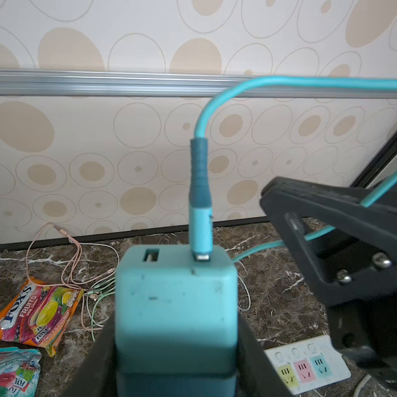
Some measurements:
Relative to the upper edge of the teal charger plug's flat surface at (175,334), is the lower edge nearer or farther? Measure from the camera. Farther.
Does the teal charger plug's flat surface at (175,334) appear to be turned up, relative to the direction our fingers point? Yep.
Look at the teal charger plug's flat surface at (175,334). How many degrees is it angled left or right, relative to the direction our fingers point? Left by 1 deg.
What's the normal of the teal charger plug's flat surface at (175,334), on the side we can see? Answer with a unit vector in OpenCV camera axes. (0.10, 0.08, -0.99)
